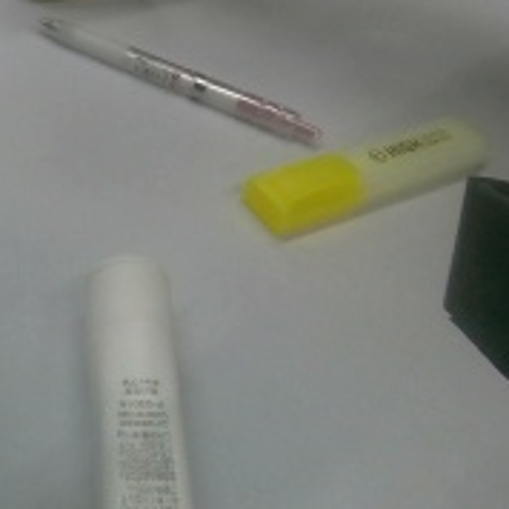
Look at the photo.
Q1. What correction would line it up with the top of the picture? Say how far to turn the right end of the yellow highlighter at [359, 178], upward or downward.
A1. turn it down by 18°

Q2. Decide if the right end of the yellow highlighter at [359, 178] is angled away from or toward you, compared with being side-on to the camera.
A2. away

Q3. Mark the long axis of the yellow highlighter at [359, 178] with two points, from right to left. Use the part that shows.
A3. [483, 139] and [248, 213]

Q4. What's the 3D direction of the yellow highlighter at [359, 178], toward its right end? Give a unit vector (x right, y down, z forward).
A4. (0.77, -0.28, 0.56)

